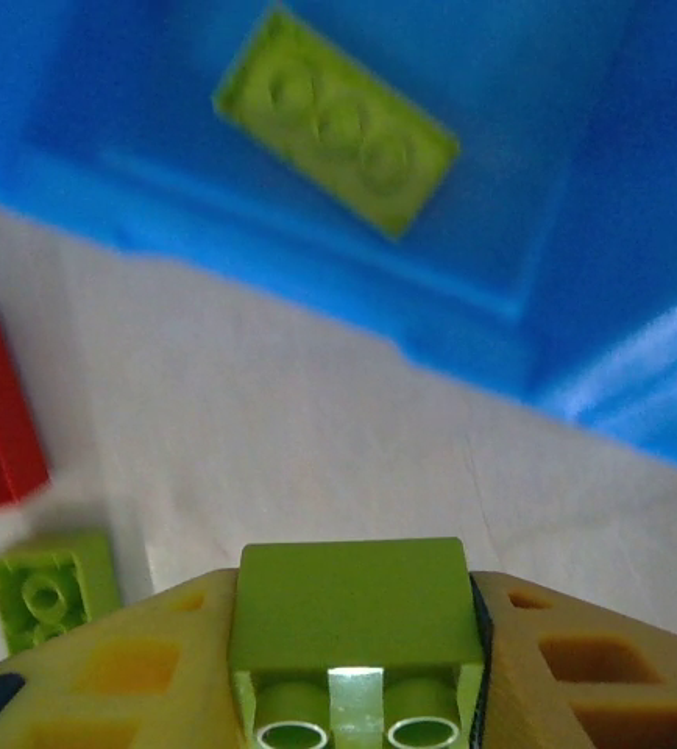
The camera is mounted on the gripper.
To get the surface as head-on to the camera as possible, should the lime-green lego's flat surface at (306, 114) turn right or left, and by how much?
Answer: Turn it 7 deg right
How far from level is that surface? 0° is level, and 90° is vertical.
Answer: 3 deg
